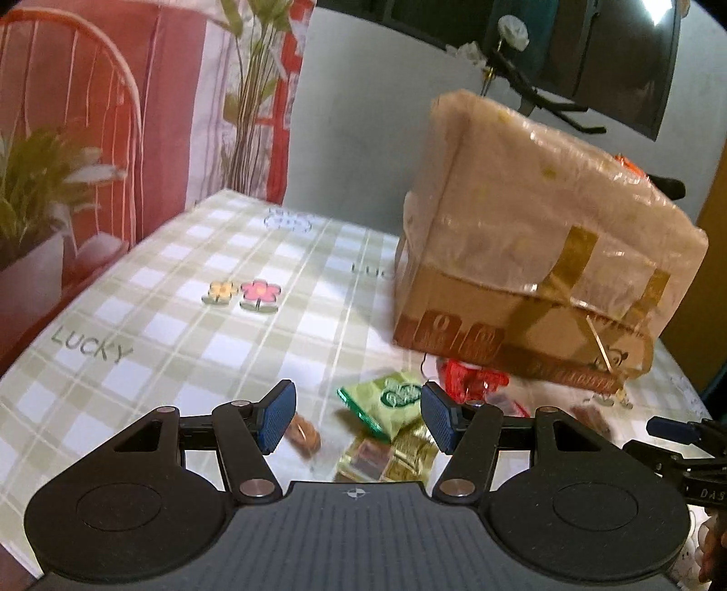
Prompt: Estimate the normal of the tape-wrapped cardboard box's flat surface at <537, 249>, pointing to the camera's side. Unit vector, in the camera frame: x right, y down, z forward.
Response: (-0.14, 0.55, -0.82)

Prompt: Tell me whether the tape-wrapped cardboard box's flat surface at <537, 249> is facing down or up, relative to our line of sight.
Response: down

